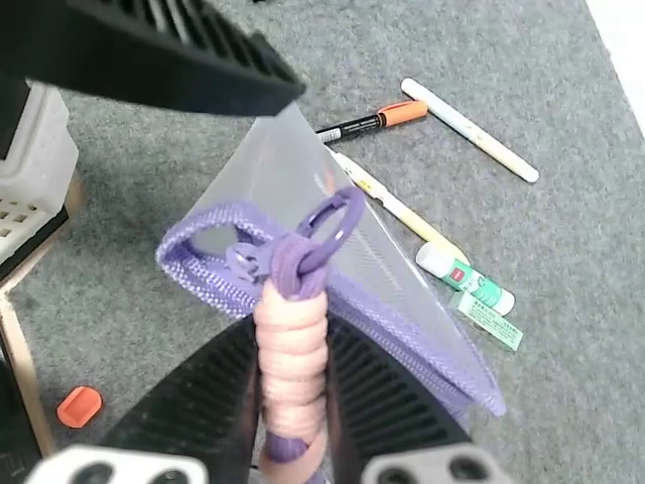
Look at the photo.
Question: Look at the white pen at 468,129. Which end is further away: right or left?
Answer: The right end.

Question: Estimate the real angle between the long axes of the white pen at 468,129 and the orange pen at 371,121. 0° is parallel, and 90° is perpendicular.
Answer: 54°.

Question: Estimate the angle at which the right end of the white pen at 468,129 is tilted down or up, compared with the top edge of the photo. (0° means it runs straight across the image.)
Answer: Down by 37°.

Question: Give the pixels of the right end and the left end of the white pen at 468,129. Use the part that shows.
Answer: 536,179 and 403,80

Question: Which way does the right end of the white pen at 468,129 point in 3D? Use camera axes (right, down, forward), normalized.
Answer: (0.83, 0.53, 0.17)

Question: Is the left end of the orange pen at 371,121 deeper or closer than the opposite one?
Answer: Closer.

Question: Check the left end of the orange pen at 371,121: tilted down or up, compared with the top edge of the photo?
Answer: Down.

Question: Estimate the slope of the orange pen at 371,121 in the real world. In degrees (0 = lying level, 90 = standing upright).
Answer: 1°.

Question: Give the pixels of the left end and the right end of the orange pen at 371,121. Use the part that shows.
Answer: 318,138 and 426,104

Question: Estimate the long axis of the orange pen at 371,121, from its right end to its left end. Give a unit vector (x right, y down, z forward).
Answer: (-0.87, 0.36, -0.33)

